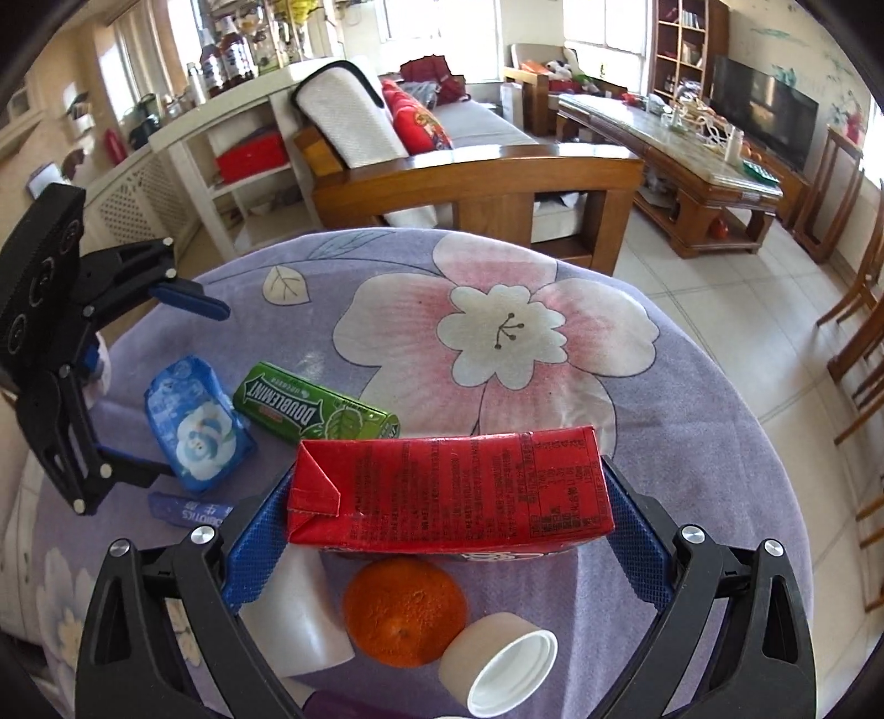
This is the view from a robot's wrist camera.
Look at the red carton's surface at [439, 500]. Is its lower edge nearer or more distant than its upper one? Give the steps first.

Normal (right, down, forward): [-0.11, -0.58, -0.81]
Result: nearer

